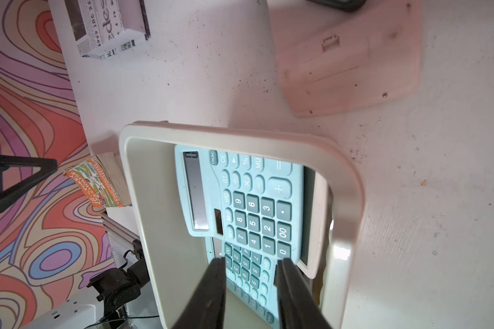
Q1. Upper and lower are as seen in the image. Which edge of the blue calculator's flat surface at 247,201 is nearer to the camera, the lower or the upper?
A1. The upper edge

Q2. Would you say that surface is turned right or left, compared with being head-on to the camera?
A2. Left

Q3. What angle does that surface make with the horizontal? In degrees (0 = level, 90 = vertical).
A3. 2 degrees

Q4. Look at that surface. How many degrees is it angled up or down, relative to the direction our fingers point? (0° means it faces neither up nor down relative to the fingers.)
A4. Up by 8 degrees

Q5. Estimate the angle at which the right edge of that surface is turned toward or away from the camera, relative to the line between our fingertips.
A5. Toward the camera by 26 degrees

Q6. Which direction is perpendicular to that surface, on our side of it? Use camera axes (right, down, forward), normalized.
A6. [-0.49, 0.29, -0.83]

